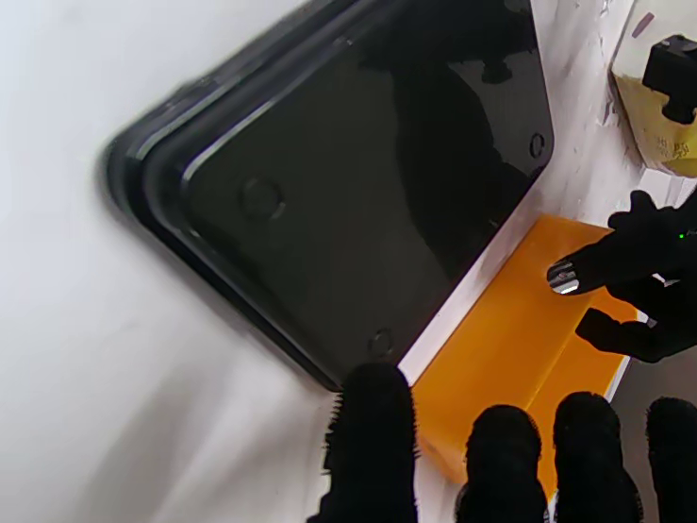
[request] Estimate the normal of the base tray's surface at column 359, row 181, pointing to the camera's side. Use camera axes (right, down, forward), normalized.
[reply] (0.67, 0.24, -0.70)
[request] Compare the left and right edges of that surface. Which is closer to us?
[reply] The left edge
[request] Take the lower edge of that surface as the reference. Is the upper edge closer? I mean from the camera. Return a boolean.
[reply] True
